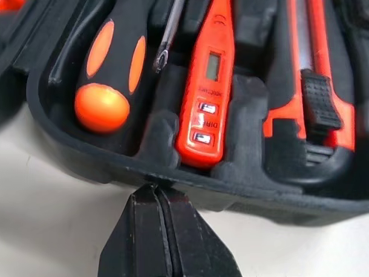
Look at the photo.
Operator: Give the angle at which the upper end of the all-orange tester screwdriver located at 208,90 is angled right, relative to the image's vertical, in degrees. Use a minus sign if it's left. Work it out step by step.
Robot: Ends: upper 221,0; lower 197,168
Result: 8
